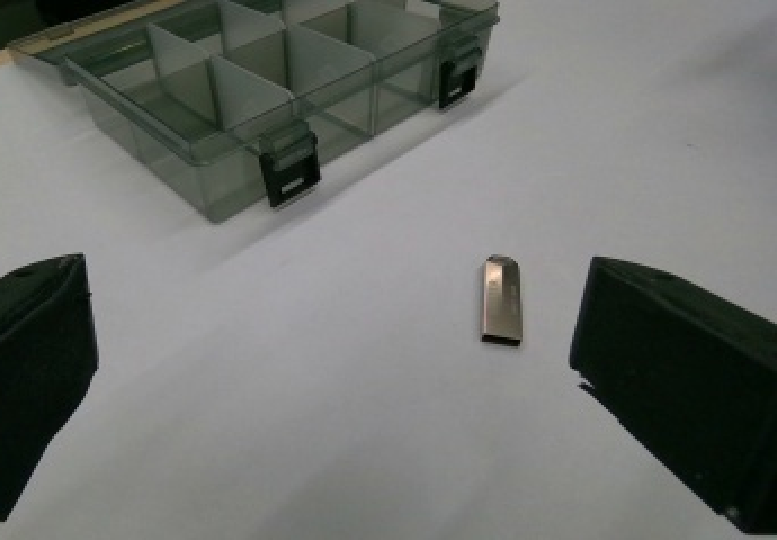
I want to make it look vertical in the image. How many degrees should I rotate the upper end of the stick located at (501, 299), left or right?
Turn it right by 2°
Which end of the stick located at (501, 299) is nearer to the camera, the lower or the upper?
The lower end
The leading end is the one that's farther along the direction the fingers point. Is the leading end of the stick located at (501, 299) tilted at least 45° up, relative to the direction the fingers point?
No
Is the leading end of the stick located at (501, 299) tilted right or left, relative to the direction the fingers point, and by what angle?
Right by 16°
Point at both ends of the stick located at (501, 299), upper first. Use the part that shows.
(500, 255) and (503, 344)
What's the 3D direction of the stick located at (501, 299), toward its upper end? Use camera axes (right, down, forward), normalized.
x=0.12, y=-0.72, z=0.69
